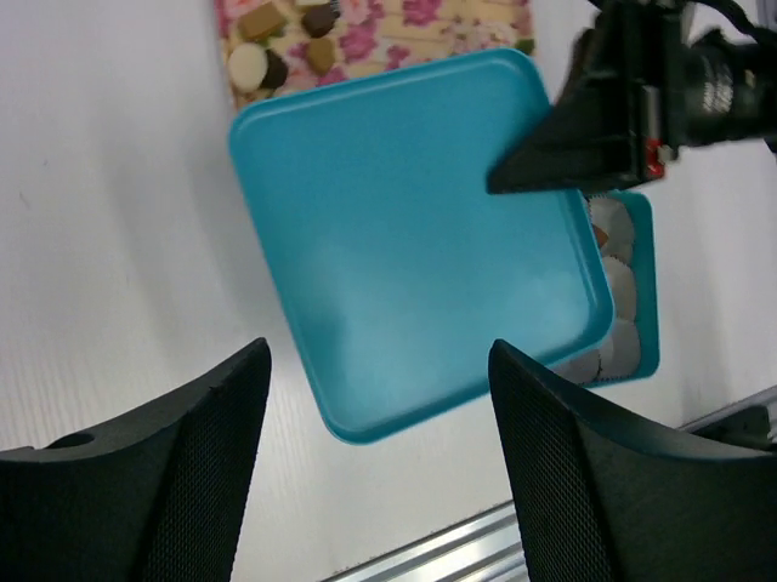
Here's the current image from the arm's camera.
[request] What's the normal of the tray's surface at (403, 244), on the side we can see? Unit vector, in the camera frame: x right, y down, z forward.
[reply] [0.24, -0.04, -0.97]
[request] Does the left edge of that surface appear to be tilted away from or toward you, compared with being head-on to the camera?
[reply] Toward me
